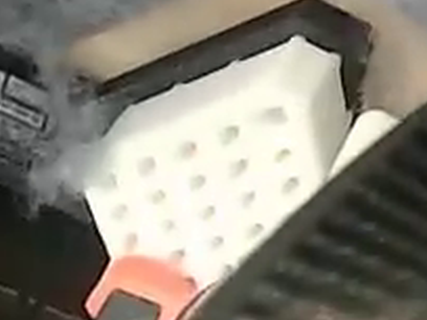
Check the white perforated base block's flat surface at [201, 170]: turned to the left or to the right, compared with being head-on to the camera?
left

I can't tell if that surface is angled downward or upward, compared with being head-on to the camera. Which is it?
down

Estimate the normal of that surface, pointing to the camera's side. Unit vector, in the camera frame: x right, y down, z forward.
[-0.39, 0.67, -0.63]

